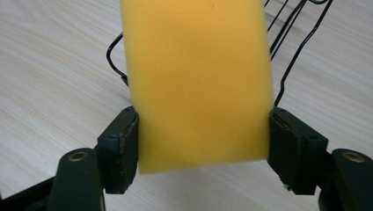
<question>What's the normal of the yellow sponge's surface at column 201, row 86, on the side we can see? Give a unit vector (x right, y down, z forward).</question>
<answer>[0.02, 0.06, -1.00]</answer>
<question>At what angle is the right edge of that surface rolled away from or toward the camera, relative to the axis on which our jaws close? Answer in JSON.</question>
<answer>{"direction": "away", "degrees": 1}</answer>
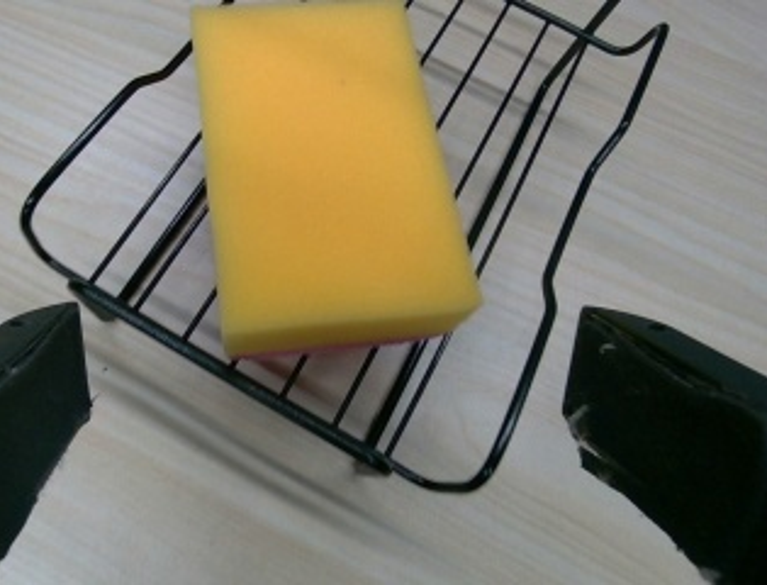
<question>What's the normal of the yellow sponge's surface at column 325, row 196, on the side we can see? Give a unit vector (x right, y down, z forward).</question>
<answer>[0.24, -0.34, -0.91]</answer>
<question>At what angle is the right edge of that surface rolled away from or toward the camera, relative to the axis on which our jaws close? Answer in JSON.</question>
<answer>{"direction": "away", "degrees": 3}</answer>
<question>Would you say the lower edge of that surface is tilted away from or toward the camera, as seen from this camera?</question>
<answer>Toward.</answer>
